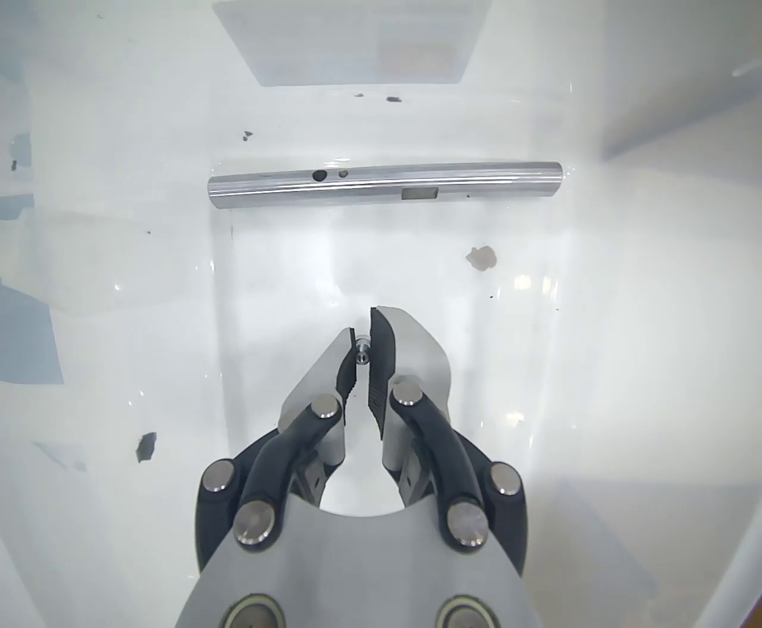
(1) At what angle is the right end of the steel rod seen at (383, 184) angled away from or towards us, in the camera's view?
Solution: 1 deg away
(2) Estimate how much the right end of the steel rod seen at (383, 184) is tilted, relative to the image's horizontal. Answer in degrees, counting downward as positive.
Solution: -3
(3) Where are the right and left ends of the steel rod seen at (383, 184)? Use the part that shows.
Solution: (563, 178) and (208, 195)
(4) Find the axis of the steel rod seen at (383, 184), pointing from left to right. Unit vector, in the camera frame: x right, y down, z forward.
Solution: [1.00, -0.04, -0.01]
